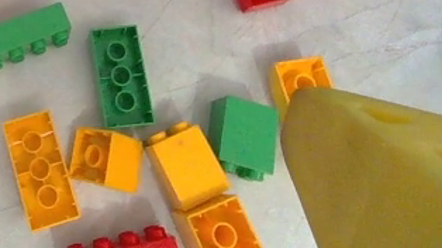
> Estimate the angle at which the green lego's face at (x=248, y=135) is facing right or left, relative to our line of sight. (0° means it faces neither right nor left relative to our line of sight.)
21° right.
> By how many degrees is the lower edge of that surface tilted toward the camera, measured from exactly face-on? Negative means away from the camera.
2
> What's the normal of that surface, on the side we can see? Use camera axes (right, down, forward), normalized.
[0.31, -0.04, -0.95]
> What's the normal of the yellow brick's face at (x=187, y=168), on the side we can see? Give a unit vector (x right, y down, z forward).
[0.29, -0.10, -0.95]
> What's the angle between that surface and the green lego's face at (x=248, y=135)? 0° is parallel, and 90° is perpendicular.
4°.
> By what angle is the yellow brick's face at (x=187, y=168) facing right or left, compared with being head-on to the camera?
14° right.
